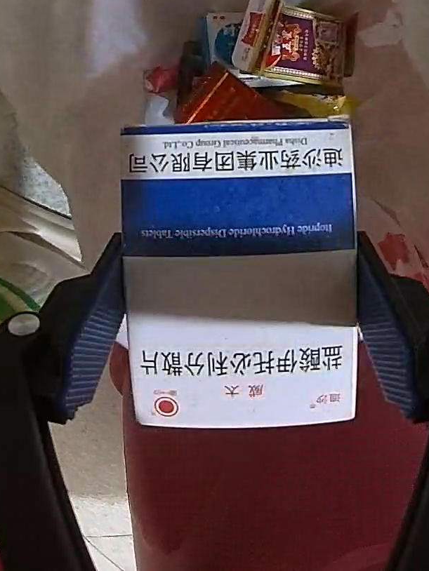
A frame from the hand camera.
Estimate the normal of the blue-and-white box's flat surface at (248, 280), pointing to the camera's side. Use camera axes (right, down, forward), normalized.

x=-0.03, y=0.22, z=-0.98

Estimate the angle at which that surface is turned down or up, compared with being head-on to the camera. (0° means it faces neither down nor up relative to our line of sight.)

12° down

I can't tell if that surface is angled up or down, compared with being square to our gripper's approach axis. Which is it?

Up

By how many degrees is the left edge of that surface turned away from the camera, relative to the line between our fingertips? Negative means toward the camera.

-1

